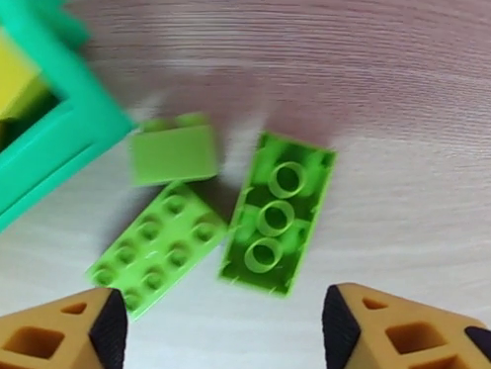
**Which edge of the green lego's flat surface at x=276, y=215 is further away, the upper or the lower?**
The lower edge.

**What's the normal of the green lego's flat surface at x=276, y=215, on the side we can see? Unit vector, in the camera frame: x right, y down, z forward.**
x=-0.14, y=0.14, z=-0.98

